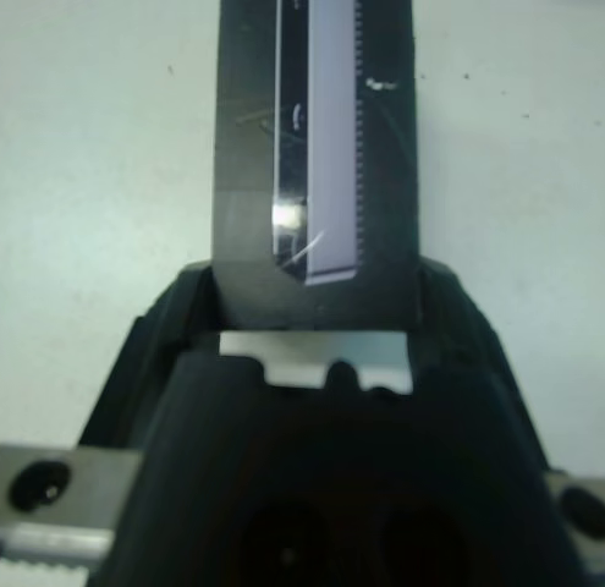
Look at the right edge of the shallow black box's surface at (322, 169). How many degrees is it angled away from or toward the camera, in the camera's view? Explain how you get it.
Normal (right, down, forward): (-0.09, -0.05, -0.99)
Result: 2 deg toward
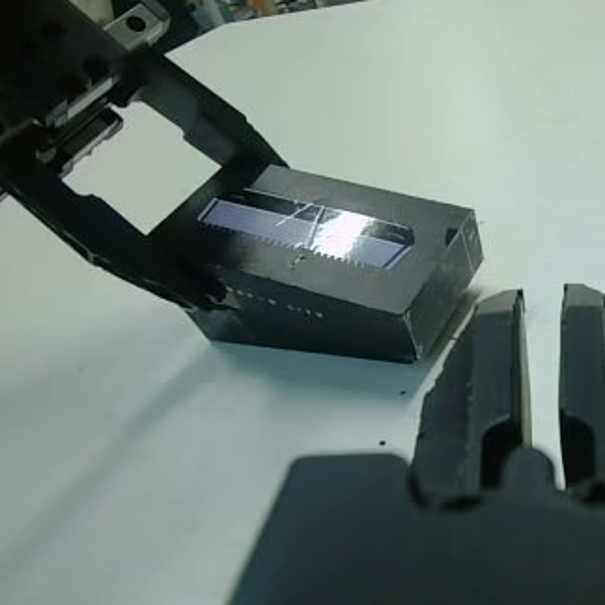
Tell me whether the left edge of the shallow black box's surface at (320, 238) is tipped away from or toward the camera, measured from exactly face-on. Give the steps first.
Normal (right, down, forward): (-0.39, -0.57, -0.72)
Result: away
